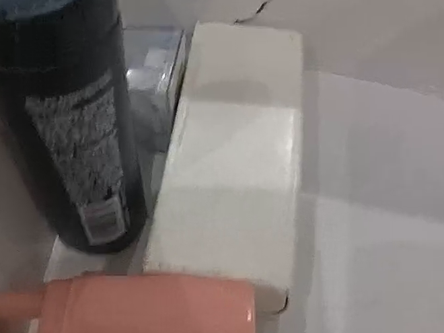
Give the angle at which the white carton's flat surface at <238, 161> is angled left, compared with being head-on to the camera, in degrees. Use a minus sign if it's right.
-7
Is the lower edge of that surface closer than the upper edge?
yes
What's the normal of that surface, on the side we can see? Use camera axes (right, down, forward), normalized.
(0.07, -0.58, -0.81)
